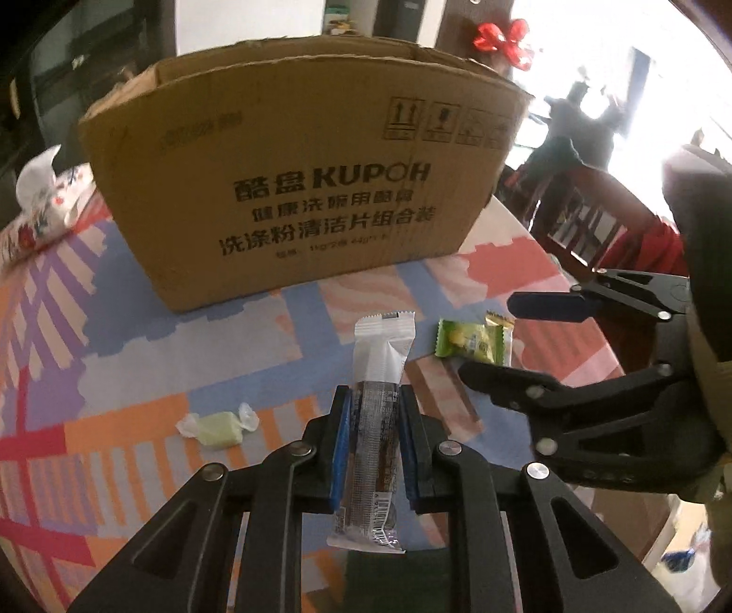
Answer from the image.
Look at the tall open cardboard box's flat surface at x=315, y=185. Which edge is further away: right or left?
right
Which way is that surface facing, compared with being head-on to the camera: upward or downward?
down
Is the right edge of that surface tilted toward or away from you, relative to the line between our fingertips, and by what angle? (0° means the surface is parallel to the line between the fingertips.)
away by 20°
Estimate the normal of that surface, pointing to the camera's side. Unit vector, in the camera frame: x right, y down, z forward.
[0.33, 0.83, -0.45]
